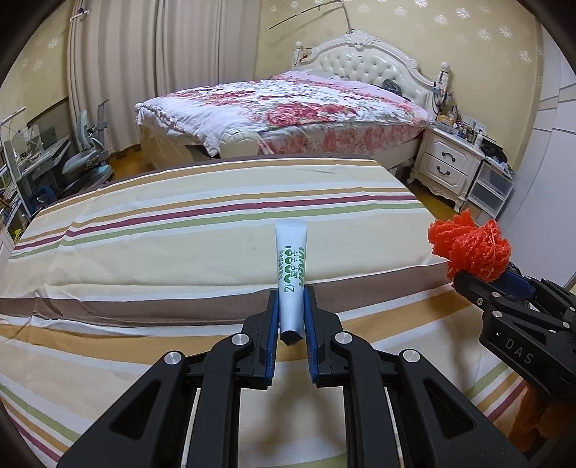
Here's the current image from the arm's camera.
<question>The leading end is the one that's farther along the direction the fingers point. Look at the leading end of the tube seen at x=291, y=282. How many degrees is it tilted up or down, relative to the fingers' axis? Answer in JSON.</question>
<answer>{"direction": "up", "degrees": 32}</answer>
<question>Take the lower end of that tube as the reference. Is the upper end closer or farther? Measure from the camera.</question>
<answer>Farther.</answer>
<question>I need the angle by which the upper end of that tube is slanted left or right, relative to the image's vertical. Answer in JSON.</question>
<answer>{"direction": "none", "degrees": 0}</answer>
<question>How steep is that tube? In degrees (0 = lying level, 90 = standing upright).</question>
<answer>1°.</answer>
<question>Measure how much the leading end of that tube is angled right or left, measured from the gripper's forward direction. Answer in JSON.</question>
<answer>{"direction": "none", "degrees": 0}</answer>
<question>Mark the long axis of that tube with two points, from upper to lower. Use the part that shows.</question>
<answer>x=291, y=219 and x=291, y=345</answer>
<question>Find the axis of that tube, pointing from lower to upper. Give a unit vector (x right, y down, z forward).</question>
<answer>(0.01, -0.71, 0.71)</answer>
